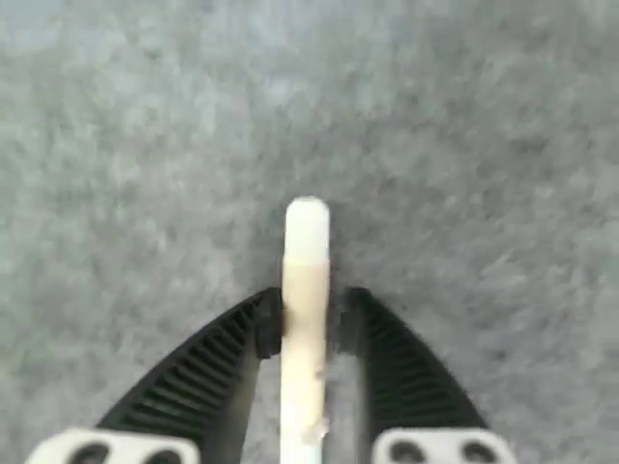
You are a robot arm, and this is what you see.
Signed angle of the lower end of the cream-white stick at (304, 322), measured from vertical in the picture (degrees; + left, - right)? 2
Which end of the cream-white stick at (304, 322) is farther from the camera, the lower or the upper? the lower end
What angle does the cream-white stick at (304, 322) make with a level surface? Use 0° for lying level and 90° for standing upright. 1 degree
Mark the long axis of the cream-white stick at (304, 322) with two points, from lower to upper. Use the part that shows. (300, 463) and (308, 197)
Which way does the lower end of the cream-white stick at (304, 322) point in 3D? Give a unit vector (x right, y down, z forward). (-0.03, 0.98, 0.21)
